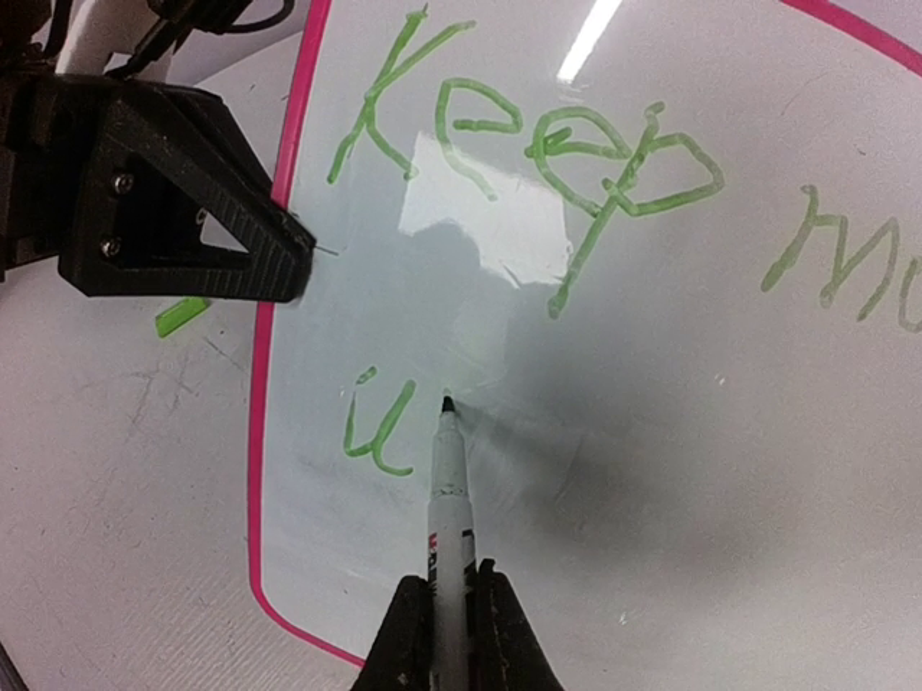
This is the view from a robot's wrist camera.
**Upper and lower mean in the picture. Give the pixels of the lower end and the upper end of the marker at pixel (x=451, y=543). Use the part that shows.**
(x=455, y=690) and (x=448, y=396)

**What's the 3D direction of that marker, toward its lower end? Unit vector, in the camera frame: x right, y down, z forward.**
(0.04, 0.49, -0.87)

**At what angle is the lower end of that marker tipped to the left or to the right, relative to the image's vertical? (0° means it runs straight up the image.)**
Right by 1 degree

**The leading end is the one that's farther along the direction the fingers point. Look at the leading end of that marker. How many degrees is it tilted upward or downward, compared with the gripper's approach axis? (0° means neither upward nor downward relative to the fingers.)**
Up by 3 degrees

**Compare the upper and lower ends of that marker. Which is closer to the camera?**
Lower

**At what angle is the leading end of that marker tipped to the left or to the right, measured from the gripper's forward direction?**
Left by 1 degree

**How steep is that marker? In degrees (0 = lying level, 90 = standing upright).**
28 degrees

